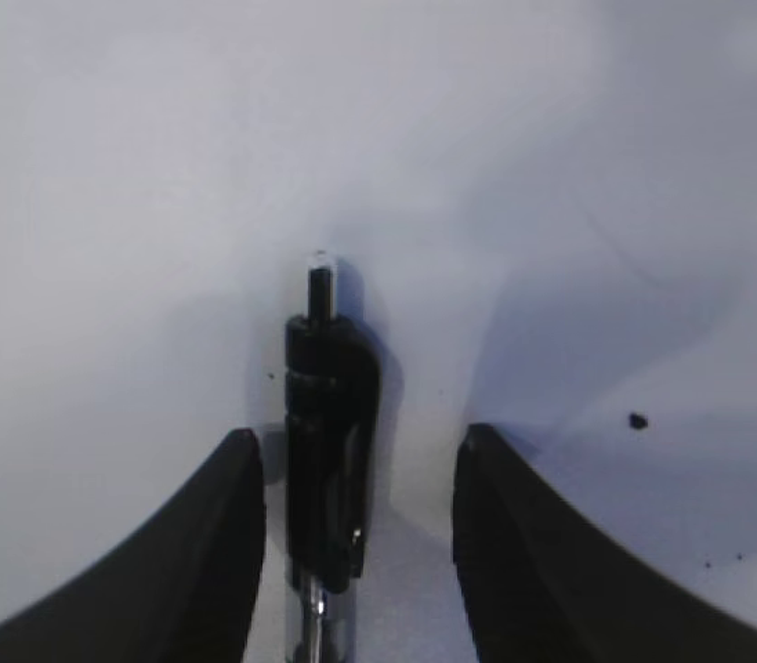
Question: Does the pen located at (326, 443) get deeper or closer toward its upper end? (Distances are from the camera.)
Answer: closer

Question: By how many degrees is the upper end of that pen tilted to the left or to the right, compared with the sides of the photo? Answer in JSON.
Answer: {"direction": "right", "degrees": 1}

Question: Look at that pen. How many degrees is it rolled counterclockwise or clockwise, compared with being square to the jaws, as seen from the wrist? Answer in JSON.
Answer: {"direction": "CW", "degrees": 1}

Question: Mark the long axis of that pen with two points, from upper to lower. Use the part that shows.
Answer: (329, 252) and (322, 662)

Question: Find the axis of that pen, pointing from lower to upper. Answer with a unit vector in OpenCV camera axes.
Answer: x=0.03, y=-0.97, z=-0.24

